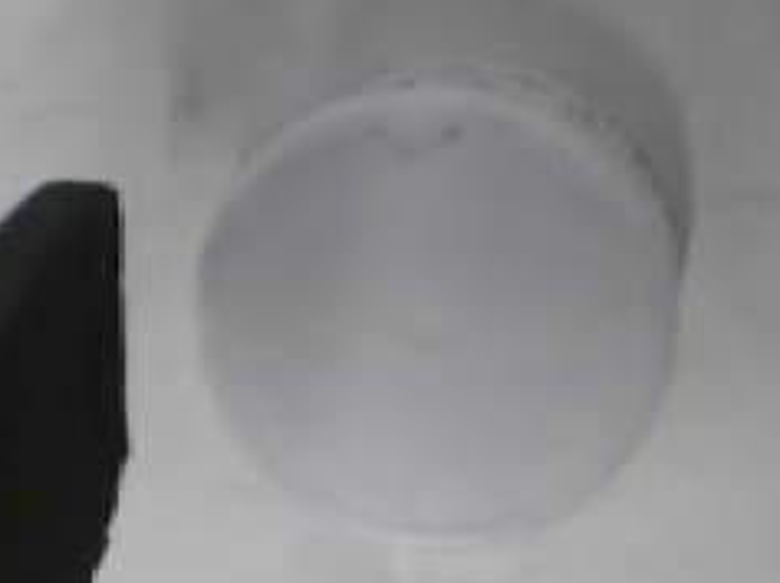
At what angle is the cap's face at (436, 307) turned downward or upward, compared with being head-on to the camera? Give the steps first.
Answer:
Normal (right, down, forward): [-0.12, 0.38, -0.92]
Result: down by 23 degrees
